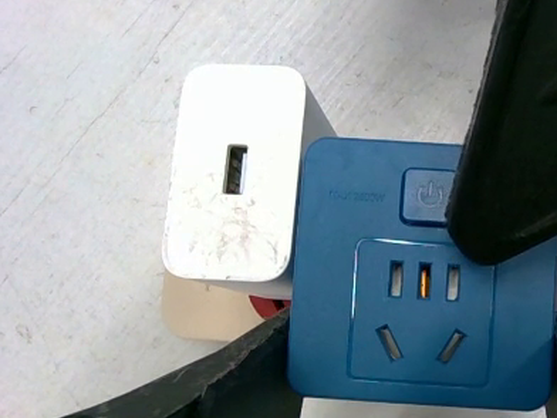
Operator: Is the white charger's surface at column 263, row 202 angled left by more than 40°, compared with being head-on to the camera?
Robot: No.
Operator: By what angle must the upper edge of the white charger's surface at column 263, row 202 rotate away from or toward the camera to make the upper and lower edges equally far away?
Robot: Turn it 15° toward the camera.
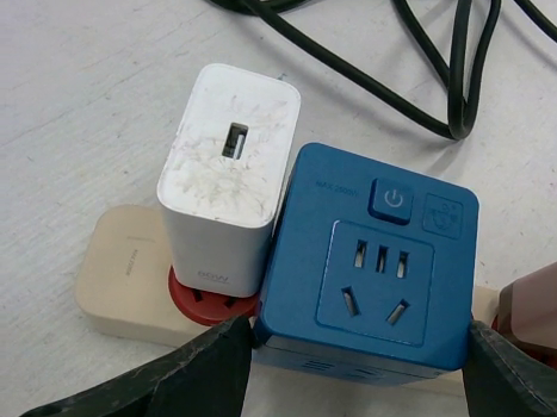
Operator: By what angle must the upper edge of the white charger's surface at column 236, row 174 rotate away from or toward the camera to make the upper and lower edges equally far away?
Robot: Turn it 31° toward the camera.
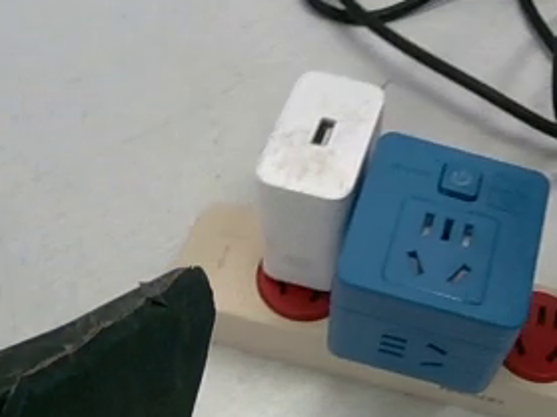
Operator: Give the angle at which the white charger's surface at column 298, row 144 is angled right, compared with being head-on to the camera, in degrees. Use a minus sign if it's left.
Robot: 0
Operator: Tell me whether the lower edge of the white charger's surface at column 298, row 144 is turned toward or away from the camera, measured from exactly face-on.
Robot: Toward.
